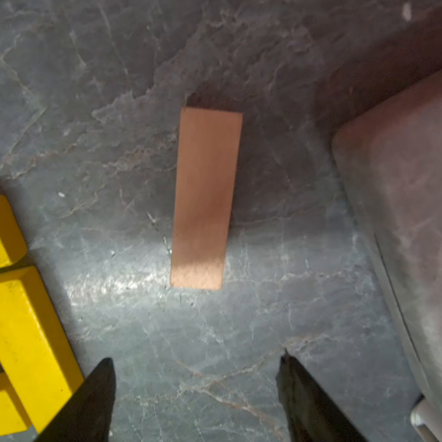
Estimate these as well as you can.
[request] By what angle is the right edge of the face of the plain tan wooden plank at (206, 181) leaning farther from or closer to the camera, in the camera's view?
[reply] Closer by 4°.
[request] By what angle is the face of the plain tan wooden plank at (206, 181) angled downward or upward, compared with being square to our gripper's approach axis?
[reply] Up by 9°.
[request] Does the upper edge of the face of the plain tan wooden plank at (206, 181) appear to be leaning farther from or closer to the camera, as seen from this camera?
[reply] Closer.
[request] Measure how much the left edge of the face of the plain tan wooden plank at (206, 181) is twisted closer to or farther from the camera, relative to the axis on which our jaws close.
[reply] Farther by 6°.
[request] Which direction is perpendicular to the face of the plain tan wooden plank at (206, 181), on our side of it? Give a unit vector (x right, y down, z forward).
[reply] x=-0.02, y=0.29, z=-0.96
